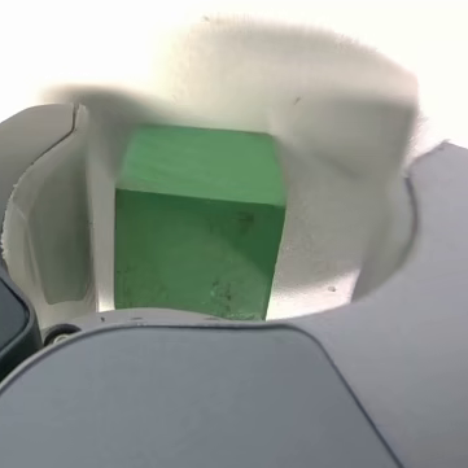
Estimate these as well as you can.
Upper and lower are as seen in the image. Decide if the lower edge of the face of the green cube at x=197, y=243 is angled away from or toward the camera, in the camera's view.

Away.

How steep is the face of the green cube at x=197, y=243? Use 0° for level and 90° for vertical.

6°.

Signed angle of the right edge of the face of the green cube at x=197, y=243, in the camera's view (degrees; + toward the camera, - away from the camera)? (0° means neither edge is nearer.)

-1

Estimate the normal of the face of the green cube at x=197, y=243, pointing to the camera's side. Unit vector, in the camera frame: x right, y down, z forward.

x=0.07, y=0.50, z=-0.86

